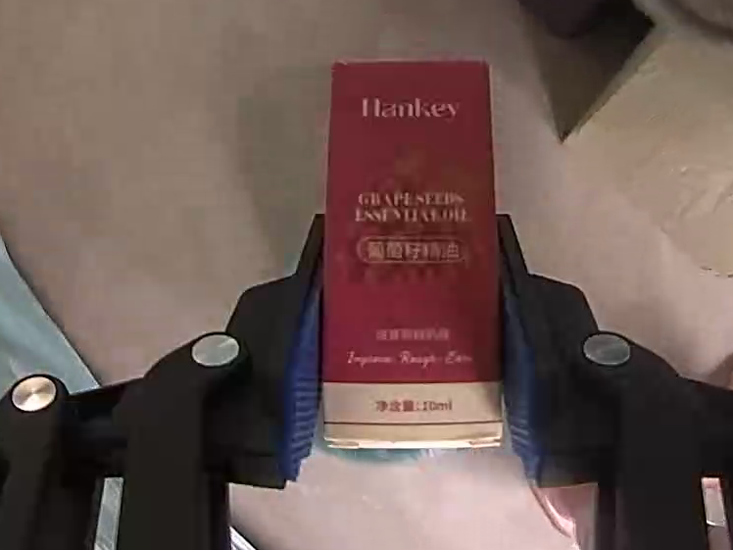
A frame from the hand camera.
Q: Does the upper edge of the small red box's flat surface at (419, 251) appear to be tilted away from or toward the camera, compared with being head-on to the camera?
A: away
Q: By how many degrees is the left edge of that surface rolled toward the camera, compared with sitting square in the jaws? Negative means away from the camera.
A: 1
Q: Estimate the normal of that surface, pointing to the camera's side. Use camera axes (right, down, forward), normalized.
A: [-0.05, -0.19, -0.98]
